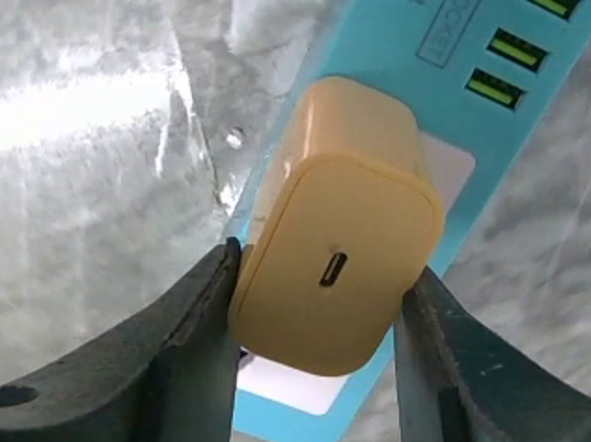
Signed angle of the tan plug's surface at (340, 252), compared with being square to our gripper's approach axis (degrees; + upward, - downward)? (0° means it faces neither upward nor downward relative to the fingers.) 26
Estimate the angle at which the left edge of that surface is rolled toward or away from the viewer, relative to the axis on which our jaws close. 3° toward.
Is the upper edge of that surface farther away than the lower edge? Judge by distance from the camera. No.
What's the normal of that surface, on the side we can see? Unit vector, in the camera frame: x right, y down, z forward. x=-0.04, y=0.46, z=-0.89
